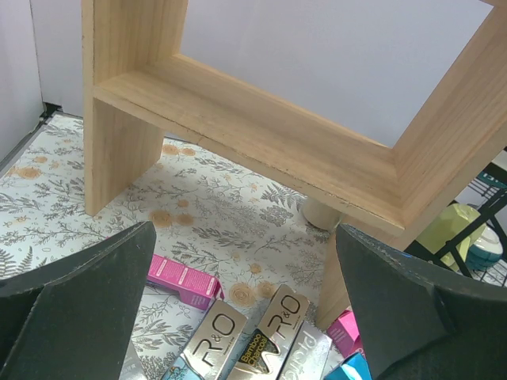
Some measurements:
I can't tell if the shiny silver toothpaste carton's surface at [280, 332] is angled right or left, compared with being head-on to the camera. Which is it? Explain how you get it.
Normal (right, down, forward): x=0.29, y=-0.73, z=-0.62
Result: right
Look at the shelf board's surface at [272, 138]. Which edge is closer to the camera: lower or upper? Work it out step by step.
Normal (right, down, forward): x=0.31, y=-0.73, z=-0.60
Result: the lower edge
